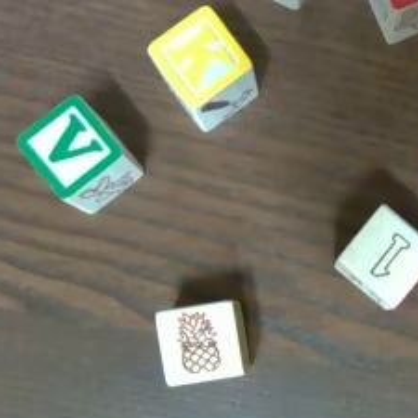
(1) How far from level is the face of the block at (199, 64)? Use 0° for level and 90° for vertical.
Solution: 3°
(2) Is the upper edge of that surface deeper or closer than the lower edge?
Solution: Deeper
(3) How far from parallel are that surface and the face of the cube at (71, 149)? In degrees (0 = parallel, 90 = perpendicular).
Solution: 2°
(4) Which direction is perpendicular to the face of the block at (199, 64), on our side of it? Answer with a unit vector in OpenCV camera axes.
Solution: x=-0.17, y=-0.14, z=-0.97
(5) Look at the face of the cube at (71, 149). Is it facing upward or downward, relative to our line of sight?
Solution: Upward
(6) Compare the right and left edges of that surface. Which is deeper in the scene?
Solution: The left edge
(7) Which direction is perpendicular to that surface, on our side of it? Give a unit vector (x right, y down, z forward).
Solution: x=-0.16, y=-0.17, z=-0.97
